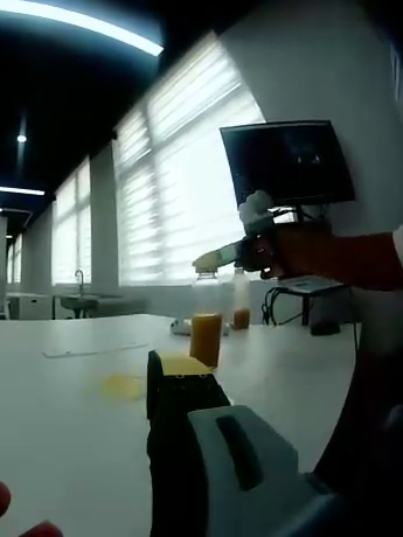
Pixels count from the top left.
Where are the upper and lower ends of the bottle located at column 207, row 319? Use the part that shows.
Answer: column 208, row 272 and column 203, row 367
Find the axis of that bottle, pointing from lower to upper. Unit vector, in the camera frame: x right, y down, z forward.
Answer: (-0.04, -0.99, 0.11)
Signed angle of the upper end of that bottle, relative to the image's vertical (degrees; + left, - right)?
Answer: -3
